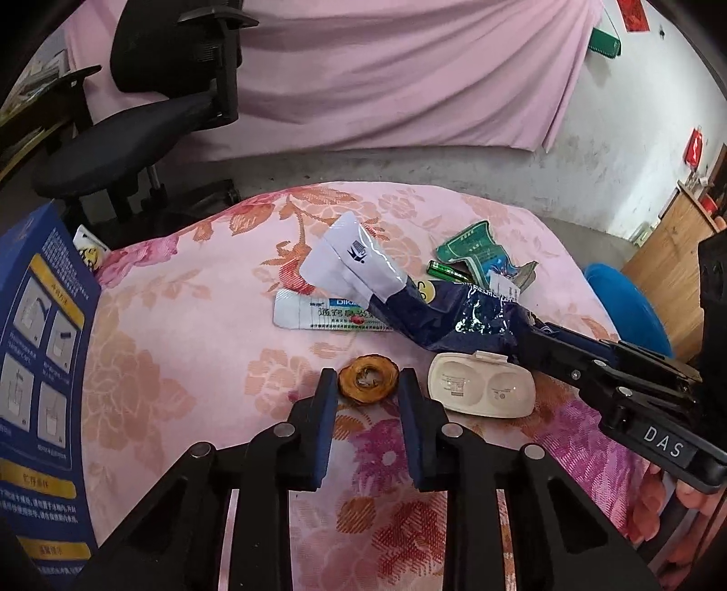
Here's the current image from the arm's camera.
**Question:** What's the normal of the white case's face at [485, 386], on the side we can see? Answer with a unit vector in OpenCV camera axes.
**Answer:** (0.03, -0.47, -0.88)

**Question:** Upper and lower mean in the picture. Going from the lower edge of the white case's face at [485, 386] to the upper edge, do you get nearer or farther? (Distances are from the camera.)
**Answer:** farther

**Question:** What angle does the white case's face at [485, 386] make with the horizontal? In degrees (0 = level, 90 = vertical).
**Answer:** 17 degrees

